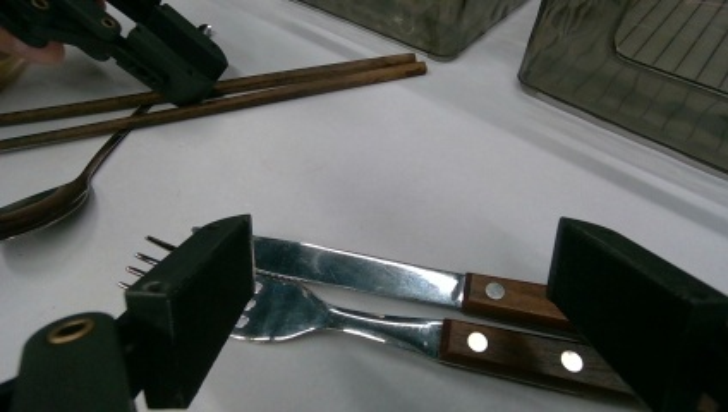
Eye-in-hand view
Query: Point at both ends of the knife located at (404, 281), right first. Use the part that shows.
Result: (576, 313) and (252, 251)
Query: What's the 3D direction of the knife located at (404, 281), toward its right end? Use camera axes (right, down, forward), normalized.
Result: [0.96, 0.14, -0.25]
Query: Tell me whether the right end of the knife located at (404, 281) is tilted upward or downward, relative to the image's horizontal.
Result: downward
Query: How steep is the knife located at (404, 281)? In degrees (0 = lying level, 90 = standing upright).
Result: 3°
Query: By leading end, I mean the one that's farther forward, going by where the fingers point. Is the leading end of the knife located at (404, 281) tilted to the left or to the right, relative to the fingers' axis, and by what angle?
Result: to the left by 73°
